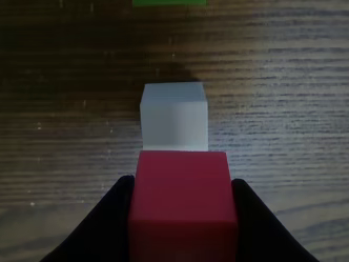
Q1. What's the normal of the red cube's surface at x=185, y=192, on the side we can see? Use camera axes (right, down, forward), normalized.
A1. (0.00, -0.79, -0.61)

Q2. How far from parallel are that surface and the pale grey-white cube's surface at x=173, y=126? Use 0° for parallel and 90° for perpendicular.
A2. 69 degrees

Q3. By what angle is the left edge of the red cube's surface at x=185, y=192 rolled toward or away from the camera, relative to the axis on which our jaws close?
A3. toward by 2 degrees

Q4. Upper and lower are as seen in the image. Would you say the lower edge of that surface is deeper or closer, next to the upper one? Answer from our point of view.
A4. closer

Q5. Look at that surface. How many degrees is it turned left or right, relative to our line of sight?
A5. right by 2 degrees

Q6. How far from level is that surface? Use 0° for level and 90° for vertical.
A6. 76 degrees

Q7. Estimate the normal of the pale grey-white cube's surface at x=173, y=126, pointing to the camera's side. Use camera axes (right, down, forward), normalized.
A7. (0.02, 0.29, -0.96)

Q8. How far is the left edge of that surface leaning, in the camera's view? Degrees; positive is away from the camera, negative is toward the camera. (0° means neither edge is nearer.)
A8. -1

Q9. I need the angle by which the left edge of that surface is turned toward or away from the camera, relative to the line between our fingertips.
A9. toward by 6 degrees

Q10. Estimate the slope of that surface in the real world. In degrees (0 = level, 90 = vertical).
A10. 8 degrees

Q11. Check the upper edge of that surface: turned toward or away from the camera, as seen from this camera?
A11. toward

